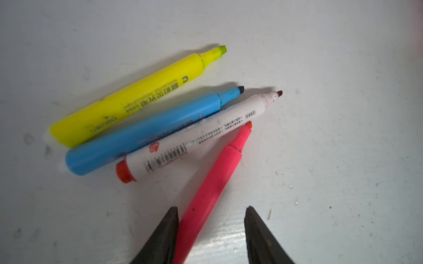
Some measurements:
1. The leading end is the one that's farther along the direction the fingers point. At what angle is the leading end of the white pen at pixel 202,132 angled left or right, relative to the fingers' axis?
63° right.
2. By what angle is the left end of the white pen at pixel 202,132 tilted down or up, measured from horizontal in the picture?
27° down.
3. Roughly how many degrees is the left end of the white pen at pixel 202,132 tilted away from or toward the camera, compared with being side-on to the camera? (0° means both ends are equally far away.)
19° toward.
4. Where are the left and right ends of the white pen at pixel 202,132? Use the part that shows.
117,174 and 282,92
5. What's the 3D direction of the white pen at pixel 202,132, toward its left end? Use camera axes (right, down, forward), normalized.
[-0.86, 0.41, -0.29]
